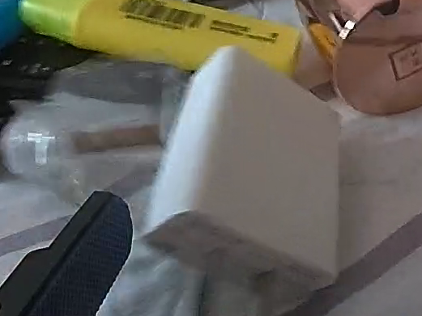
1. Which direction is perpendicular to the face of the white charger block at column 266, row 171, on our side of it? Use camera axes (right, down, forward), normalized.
(0.52, -0.38, -0.76)
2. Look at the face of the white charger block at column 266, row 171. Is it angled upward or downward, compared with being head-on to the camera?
up
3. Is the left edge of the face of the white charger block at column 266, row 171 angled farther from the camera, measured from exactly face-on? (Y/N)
N
